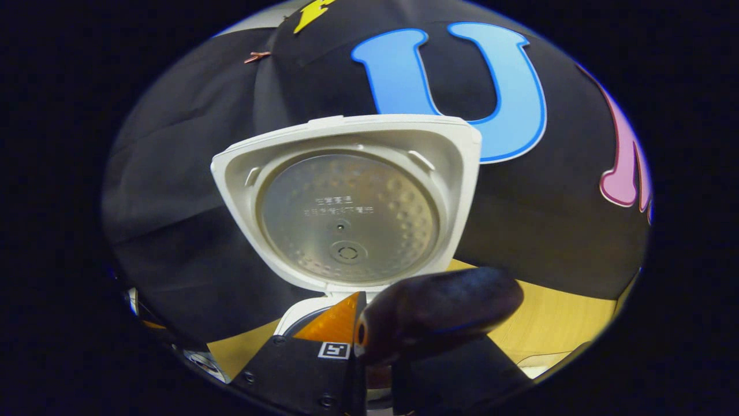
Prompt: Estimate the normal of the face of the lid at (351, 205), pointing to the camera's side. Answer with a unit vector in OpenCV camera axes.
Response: (-0.05, 0.54, -0.84)

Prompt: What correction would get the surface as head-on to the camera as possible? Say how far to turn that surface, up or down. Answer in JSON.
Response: {"turn": "up", "degrees": 32}

